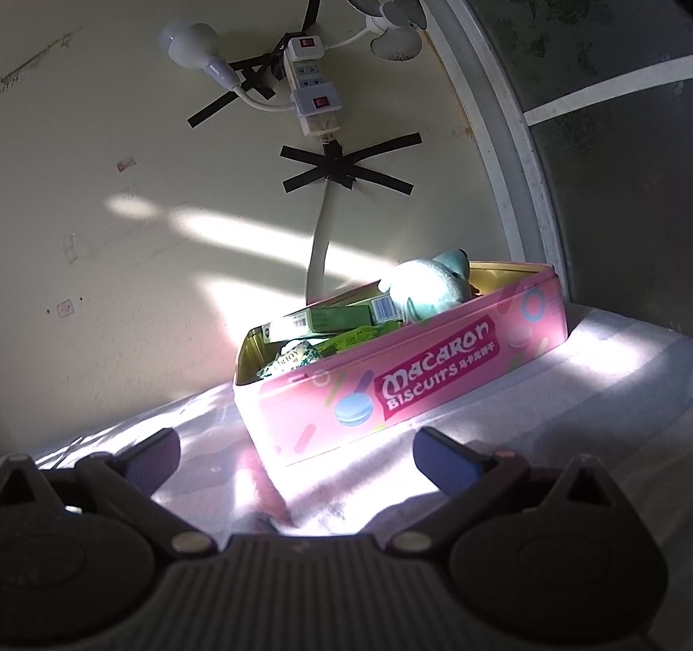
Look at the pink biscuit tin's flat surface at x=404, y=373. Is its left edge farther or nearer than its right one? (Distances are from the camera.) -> Nearer.
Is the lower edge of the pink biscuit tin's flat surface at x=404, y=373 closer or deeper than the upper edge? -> Deeper.
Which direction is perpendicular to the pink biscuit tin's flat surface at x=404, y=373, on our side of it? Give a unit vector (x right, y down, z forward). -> [0.22, 0.16, -0.96]
